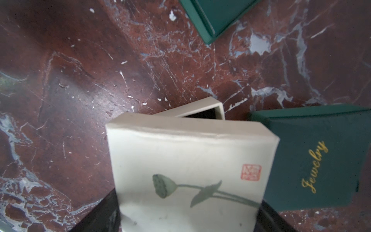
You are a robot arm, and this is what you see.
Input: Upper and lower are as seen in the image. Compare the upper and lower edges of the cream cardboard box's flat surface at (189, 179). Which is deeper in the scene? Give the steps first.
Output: Normal (right, down, forward): (-0.09, 0.28, -0.96)
Result: the lower edge
